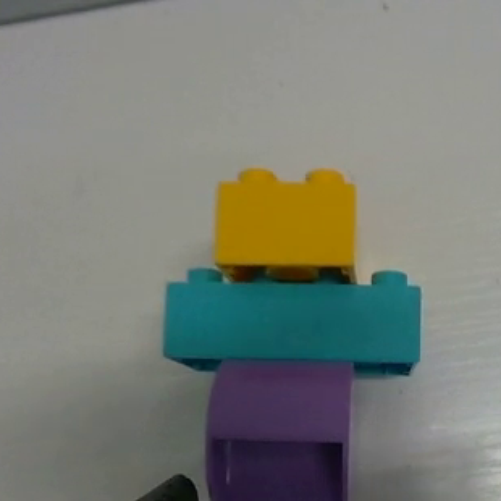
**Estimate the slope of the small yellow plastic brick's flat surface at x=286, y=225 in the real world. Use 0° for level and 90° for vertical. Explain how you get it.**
Normal (right, down, forward): (-0.20, -0.30, -0.93)
Up: (-0.19, -0.30, -0.93)
Result: 0°

